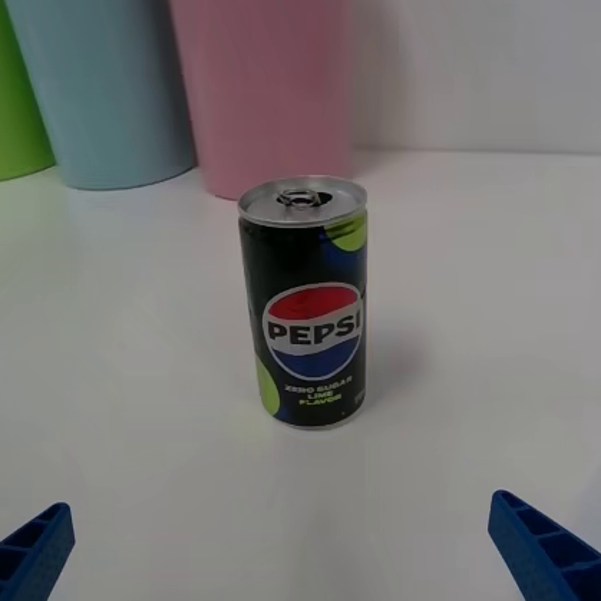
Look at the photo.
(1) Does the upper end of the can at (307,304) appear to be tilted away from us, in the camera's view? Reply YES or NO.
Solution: NO
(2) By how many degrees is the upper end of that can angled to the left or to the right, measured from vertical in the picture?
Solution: 3° left
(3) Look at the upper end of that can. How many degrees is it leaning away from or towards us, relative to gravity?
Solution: 2° away
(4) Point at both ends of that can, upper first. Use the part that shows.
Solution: (301,176) and (314,428)
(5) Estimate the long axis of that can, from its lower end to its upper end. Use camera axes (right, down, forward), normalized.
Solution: x=-0.05, y=-0.88, z=-0.48
